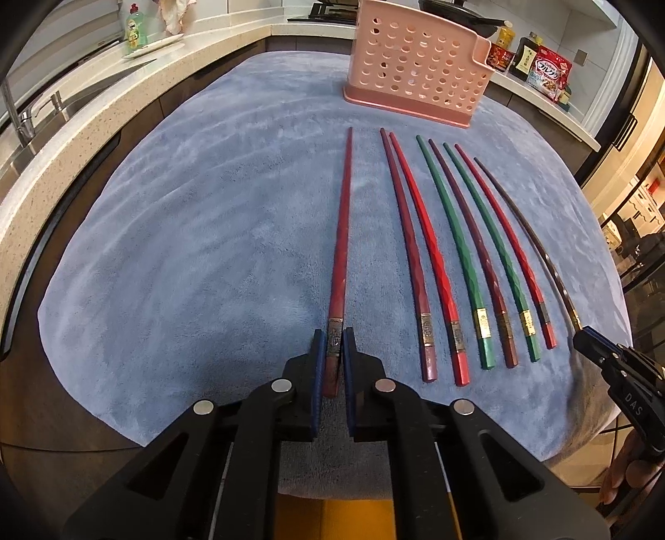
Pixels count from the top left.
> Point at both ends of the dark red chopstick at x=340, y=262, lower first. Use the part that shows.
x=329, y=397 and x=350, y=127
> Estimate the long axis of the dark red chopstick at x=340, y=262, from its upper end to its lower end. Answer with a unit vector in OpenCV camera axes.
x=-0.08, y=0.87, z=-0.49
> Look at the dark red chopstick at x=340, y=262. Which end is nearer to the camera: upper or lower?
Lower
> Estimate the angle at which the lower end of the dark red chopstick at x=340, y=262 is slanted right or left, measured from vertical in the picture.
5 degrees left
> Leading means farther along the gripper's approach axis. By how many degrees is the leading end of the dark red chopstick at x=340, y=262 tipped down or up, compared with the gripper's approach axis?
45 degrees up
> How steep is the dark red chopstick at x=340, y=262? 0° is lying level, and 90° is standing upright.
0 degrees
